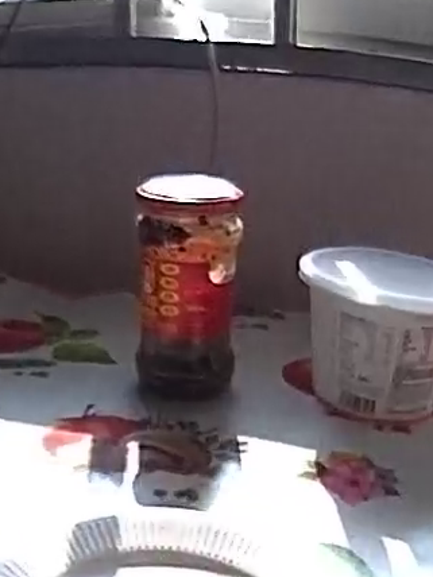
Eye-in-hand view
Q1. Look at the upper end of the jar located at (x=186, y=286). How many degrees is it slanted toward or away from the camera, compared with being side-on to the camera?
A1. 18° toward

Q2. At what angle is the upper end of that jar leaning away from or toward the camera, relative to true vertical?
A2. 1° away

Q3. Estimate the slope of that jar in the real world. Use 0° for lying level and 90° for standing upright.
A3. 88°

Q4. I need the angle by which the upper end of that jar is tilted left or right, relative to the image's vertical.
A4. 1° left

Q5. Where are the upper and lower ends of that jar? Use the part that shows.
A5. (x=183, y=174) and (x=187, y=399)

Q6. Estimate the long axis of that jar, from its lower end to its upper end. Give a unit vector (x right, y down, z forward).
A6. (0.01, -0.95, -0.31)

